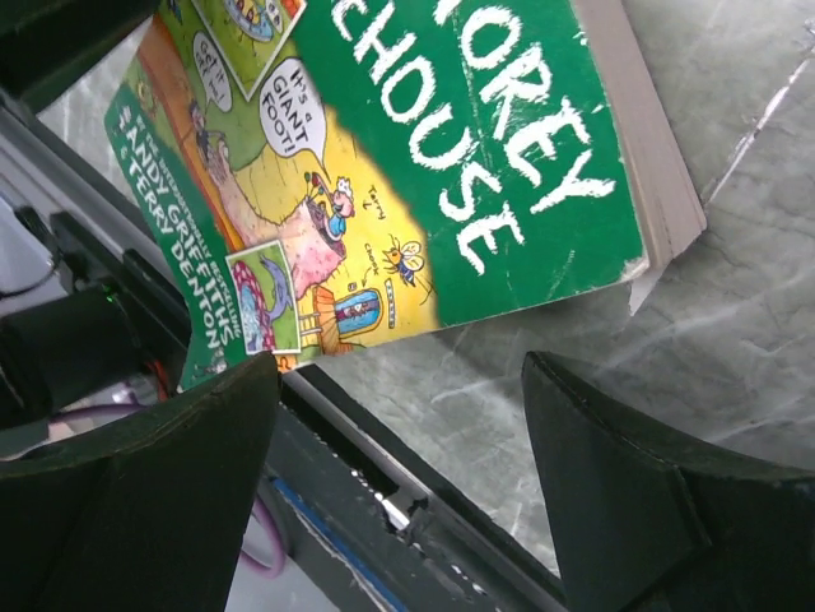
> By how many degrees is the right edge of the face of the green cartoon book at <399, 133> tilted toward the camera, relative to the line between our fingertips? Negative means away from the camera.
38
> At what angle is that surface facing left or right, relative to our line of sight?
41° left
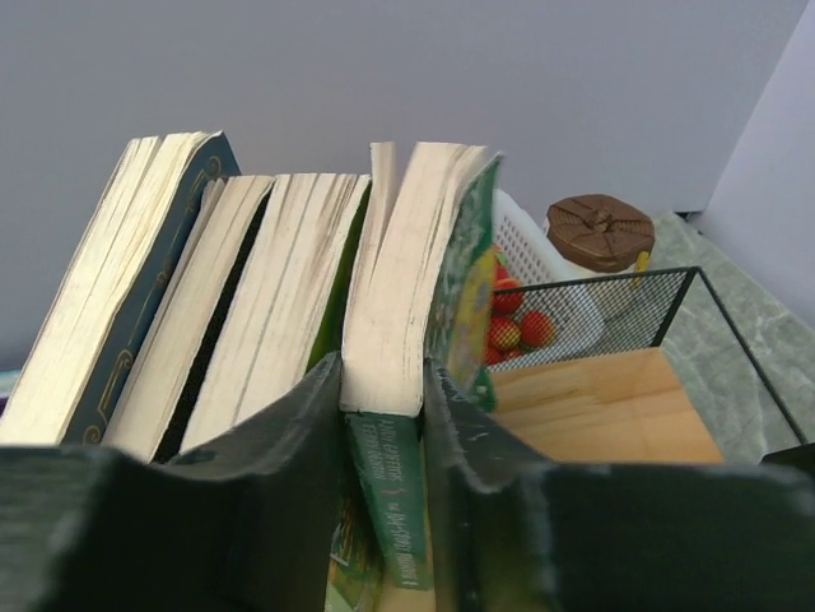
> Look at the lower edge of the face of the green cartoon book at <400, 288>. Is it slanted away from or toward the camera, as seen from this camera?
toward
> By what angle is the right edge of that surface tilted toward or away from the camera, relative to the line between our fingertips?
4° toward
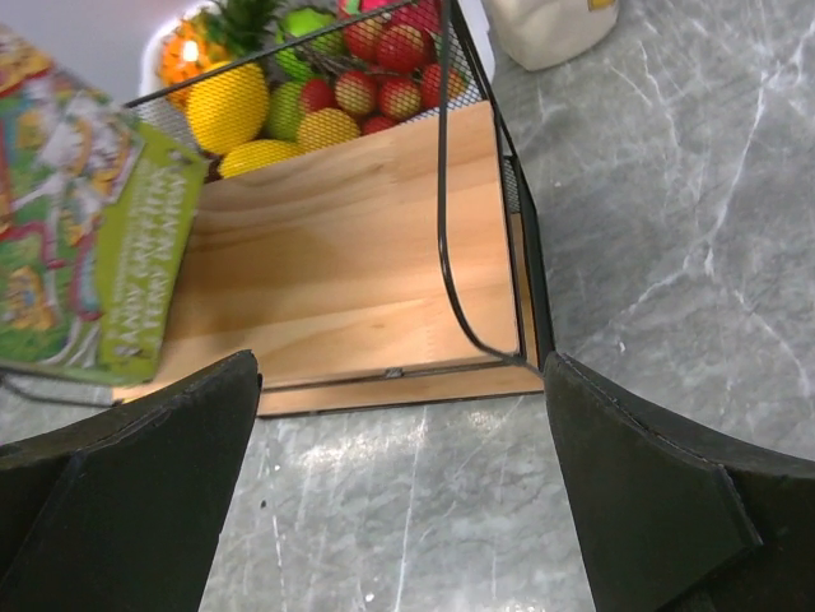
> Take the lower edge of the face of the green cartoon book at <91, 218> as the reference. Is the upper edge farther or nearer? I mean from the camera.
nearer
